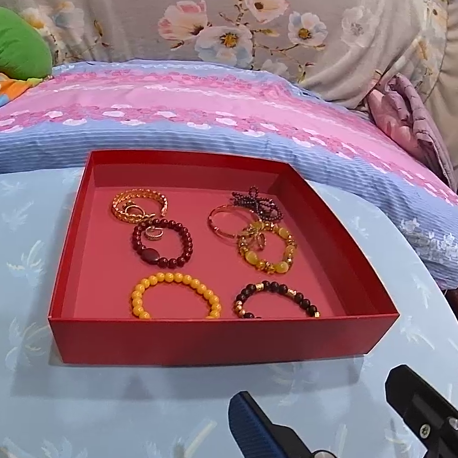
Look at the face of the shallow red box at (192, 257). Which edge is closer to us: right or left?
left
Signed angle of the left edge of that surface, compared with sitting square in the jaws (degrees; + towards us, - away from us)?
-5
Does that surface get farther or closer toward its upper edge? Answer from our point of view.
farther
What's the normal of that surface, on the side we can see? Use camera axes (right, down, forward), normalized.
x=0.20, y=-0.81, z=-0.56
